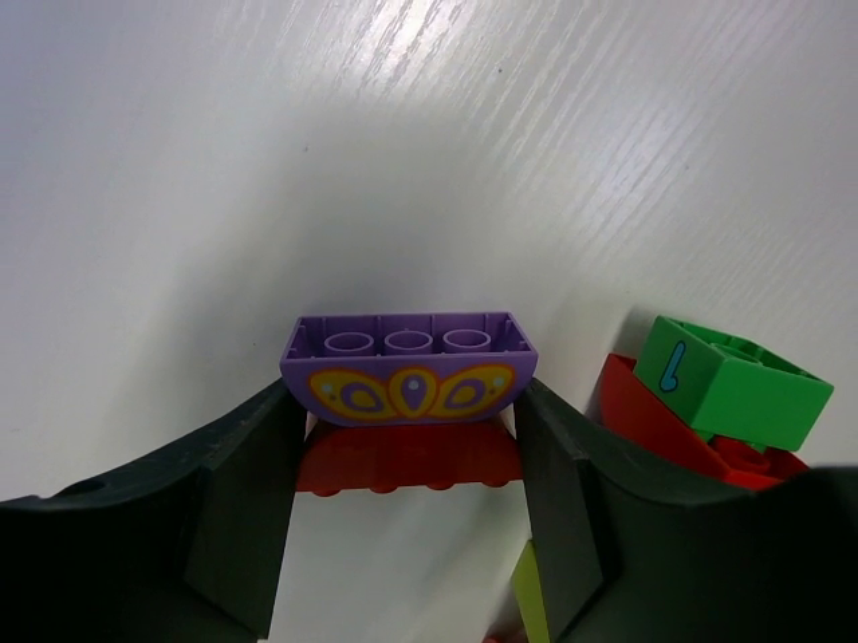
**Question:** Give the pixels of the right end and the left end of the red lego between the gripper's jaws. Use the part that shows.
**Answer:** (520, 453) and (297, 461)

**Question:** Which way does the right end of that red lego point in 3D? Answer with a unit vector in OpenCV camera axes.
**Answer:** [1.00, -0.02, 0.07]

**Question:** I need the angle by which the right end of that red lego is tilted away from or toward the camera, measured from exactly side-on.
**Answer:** Away by 2°

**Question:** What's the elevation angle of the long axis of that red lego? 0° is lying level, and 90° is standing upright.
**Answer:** 1°

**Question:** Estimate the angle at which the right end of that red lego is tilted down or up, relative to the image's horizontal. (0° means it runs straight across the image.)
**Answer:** Up by 2°

